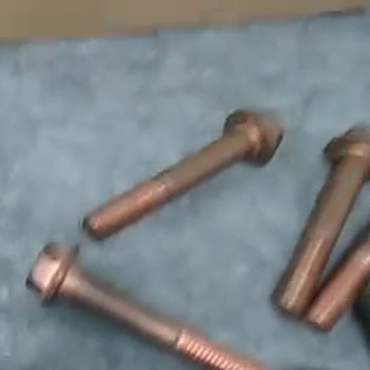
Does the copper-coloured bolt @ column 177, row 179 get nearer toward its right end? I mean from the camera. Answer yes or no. No
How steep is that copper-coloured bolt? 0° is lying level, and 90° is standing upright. 4°
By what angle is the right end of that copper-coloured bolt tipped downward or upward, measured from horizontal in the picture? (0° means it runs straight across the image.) Up by 30°
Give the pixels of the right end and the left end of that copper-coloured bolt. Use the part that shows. column 279, row 120 and column 85, row 231
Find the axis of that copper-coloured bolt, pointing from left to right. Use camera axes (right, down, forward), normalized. x=0.72, y=-0.42, z=0.56
